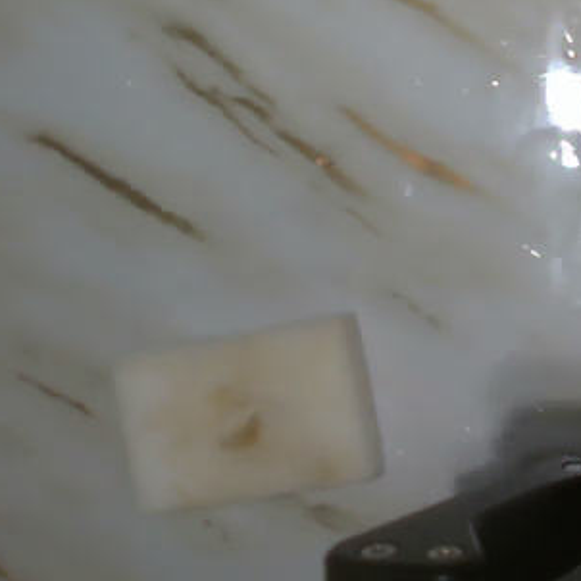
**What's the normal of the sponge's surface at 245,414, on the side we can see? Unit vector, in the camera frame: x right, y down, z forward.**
[-0.29, 0.04, -0.96]

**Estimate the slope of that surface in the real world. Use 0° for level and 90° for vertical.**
0 deg

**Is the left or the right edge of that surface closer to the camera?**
Right

